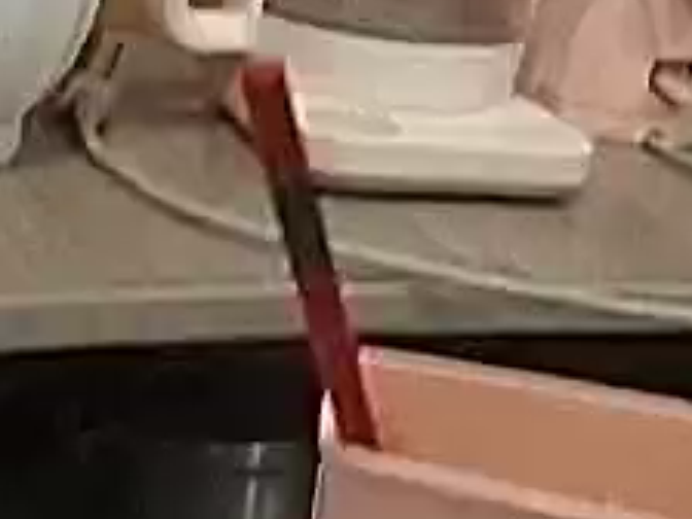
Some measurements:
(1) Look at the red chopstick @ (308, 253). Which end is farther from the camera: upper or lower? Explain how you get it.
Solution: Ends: upper (253, 56); lower (365, 451)
Axis, lower to upper (right, down, forward): x=-0.23, y=-0.86, z=-0.46
Result: Lower
